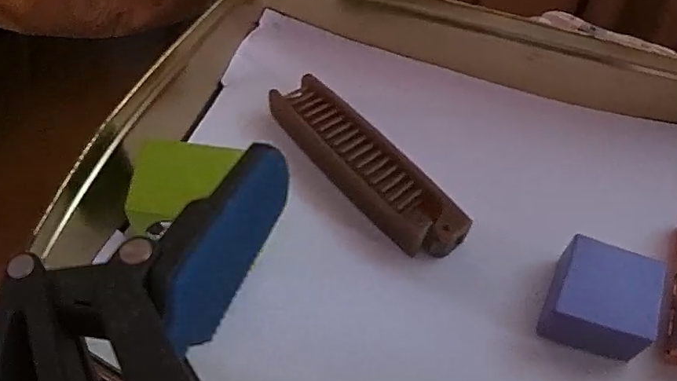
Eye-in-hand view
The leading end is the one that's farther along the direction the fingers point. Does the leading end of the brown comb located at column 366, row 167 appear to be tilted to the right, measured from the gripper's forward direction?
no
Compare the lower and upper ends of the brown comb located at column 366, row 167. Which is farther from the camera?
the upper end
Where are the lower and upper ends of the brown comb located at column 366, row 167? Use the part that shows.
column 453, row 250 and column 284, row 77
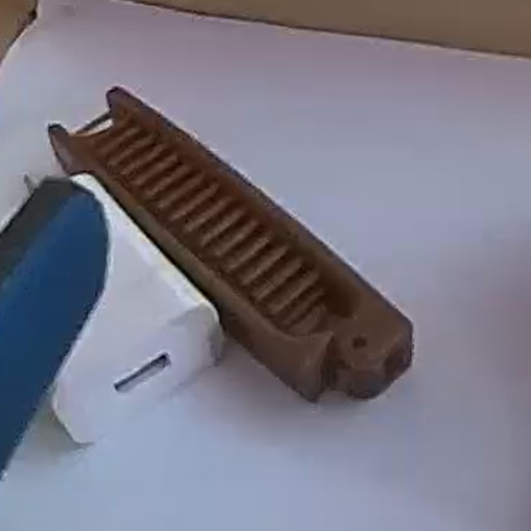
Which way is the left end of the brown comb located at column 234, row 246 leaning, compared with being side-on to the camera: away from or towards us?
away from us
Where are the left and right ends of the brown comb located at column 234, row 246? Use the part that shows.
column 87, row 93 and column 391, row 388
